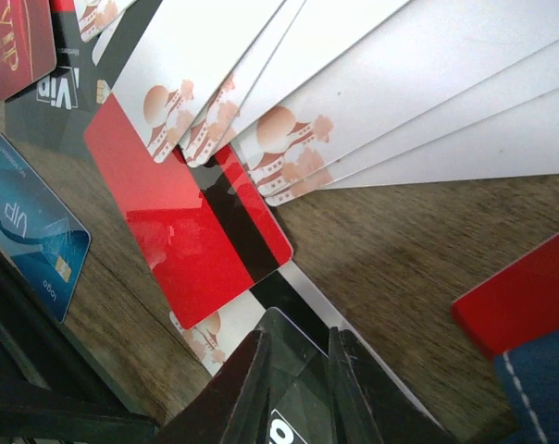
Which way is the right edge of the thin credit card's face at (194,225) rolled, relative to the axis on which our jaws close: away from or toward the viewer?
Toward
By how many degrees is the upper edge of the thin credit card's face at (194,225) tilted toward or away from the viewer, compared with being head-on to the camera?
10° toward
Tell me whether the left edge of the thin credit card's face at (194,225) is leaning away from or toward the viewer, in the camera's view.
Away
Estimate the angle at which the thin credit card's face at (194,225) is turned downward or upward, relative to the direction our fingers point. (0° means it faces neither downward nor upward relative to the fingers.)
18° up
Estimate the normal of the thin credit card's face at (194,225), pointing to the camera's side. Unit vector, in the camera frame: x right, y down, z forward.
[-0.51, 0.11, -0.85]
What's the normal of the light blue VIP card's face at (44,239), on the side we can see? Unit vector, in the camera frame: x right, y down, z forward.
[-0.52, 0.11, -0.85]
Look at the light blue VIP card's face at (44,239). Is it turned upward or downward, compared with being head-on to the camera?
Down
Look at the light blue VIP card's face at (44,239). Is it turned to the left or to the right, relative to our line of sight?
Left
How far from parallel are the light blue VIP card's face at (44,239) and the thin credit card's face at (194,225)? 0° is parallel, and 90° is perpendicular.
0°
